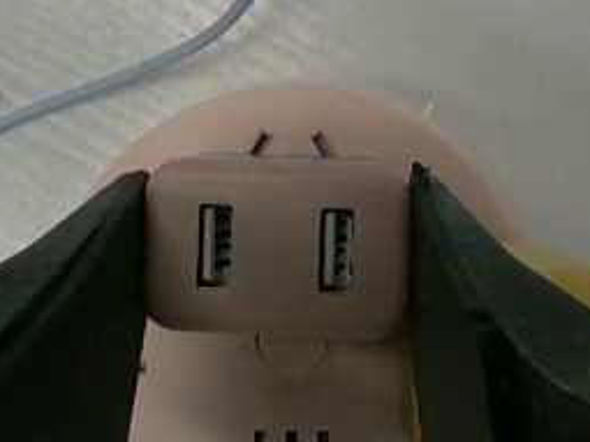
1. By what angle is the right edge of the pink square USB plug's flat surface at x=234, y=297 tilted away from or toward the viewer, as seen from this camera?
toward by 8 degrees
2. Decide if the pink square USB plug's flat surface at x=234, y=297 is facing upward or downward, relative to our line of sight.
down
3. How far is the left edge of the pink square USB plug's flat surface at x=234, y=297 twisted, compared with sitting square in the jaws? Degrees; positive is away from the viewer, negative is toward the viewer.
3
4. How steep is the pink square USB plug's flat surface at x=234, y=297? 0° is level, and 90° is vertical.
5 degrees
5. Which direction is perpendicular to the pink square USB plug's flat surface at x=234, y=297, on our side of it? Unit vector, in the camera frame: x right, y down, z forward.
[-0.08, 0.16, -0.98]
